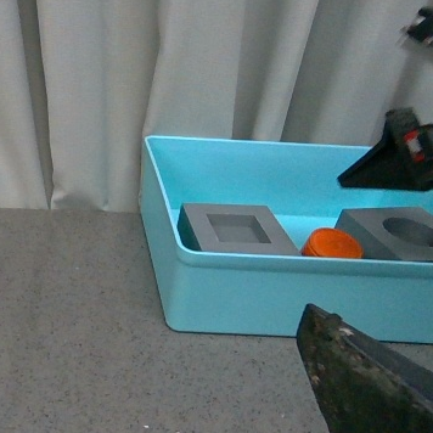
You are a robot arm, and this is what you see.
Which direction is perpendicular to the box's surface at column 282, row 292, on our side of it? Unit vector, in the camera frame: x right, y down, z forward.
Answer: x=0.21, y=0.60, z=-0.77
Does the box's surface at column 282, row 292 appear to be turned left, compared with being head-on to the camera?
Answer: no
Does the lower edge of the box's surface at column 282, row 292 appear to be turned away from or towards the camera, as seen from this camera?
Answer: away from the camera
